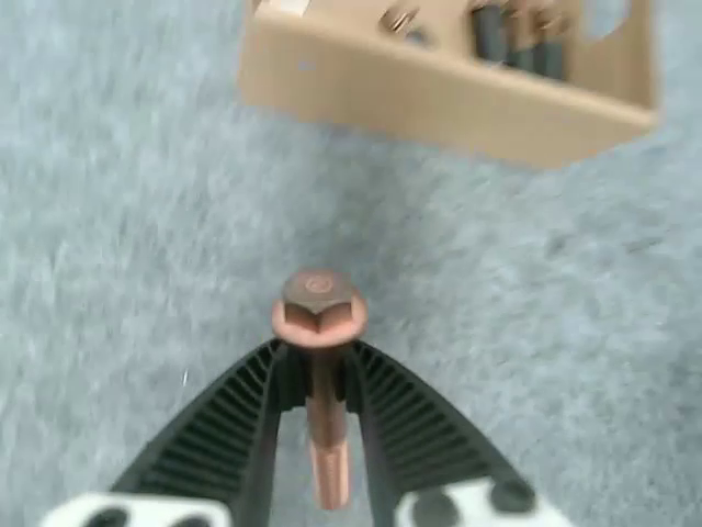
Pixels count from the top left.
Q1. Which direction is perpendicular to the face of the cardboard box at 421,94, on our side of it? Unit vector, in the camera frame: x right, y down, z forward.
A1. x=-0.08, y=0.98, z=-0.18

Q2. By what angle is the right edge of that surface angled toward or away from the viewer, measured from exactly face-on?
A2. Toward by 4°.

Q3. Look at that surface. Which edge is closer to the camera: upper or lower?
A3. Upper.

